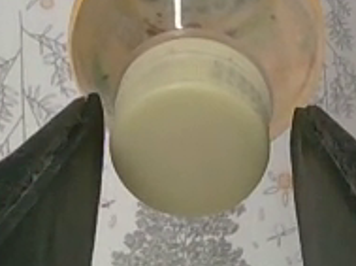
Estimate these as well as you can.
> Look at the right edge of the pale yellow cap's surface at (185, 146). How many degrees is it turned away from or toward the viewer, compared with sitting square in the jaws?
5° toward the viewer
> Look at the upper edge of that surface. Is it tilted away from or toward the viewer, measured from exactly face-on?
toward the viewer
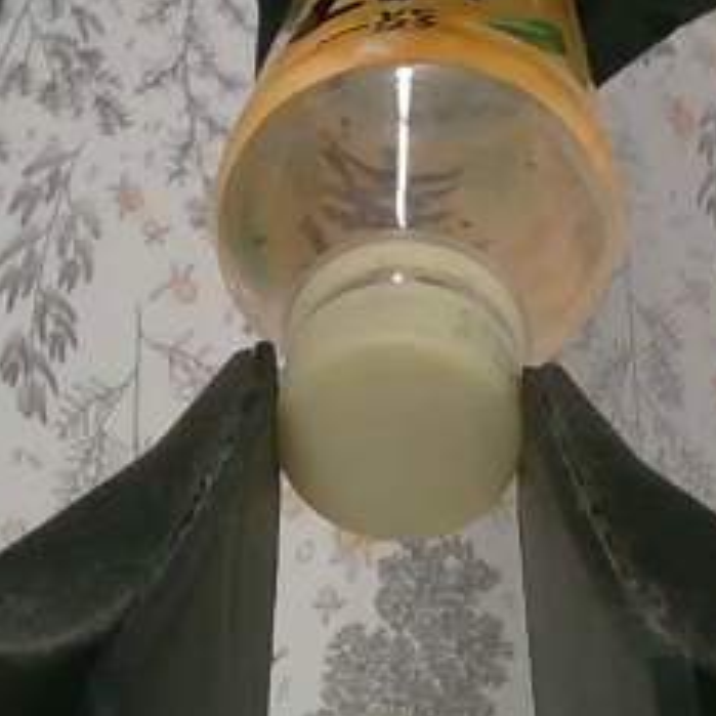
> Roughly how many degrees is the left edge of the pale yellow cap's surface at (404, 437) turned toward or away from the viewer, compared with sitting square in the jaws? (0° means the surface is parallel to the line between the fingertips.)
1° toward the viewer
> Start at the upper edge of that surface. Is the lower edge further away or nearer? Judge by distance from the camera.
further away
